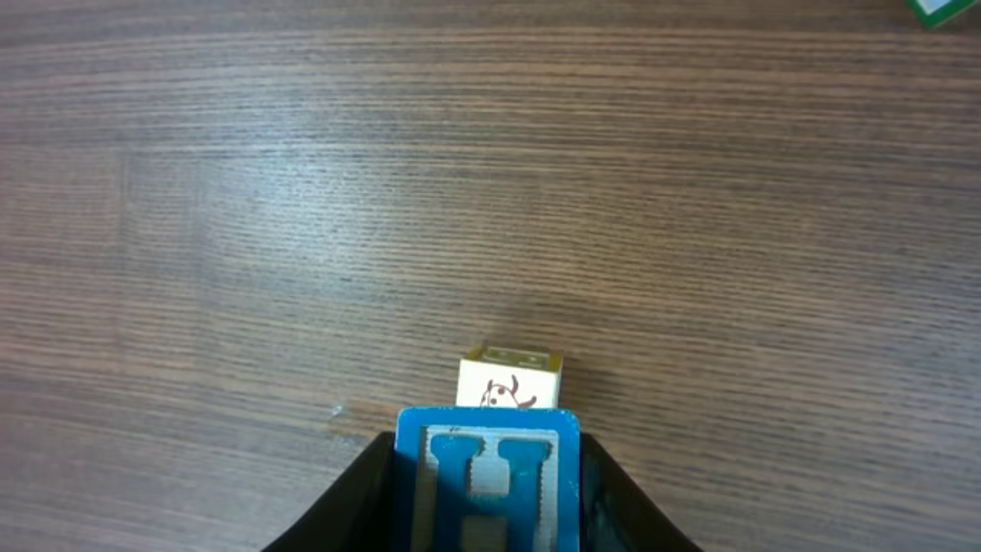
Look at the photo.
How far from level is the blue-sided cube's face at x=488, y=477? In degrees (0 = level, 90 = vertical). 14°
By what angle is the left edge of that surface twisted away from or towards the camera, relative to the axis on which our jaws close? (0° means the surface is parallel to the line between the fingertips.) Away from the camera by 4°
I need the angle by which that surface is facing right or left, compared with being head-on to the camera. Left by 4°
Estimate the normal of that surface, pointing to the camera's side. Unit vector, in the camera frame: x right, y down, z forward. (-0.06, -0.17, -0.98)
